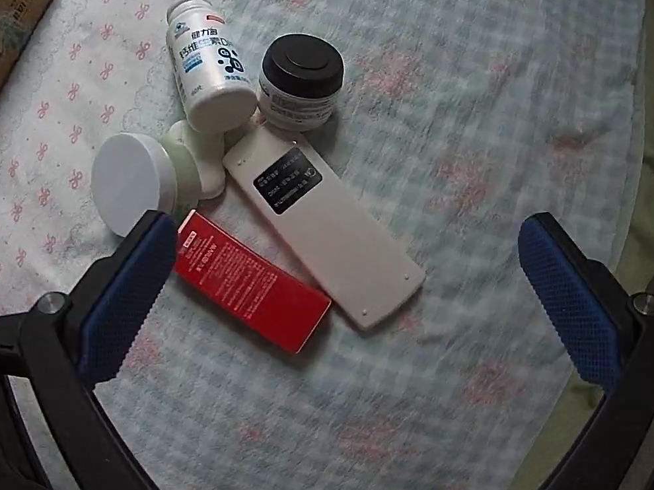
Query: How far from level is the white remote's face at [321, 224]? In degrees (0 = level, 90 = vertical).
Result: 1°
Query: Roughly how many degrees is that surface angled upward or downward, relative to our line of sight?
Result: 0°
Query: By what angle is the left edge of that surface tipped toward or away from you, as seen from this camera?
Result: away by 2°
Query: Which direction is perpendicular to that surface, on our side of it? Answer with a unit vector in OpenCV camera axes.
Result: (-0.02, 0.06, -1.00)
